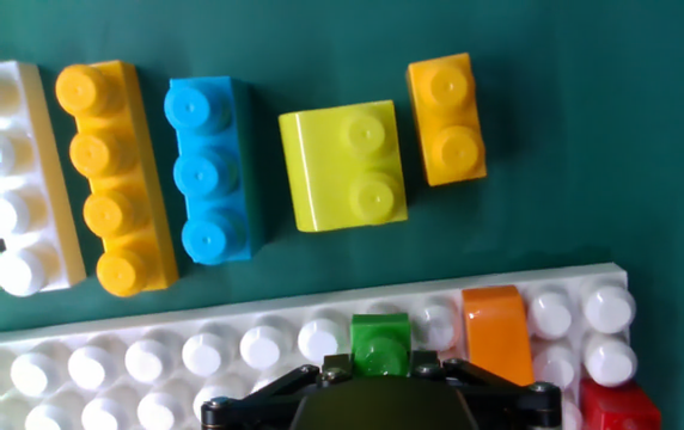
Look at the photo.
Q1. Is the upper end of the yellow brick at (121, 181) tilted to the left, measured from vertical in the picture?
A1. Yes.

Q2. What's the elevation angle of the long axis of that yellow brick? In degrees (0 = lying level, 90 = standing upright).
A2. 2 degrees.

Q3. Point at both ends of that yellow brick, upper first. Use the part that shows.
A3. (93, 63) and (147, 292)

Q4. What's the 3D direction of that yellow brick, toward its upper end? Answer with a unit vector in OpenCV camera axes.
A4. x=-0.15, y=-0.97, z=-0.18

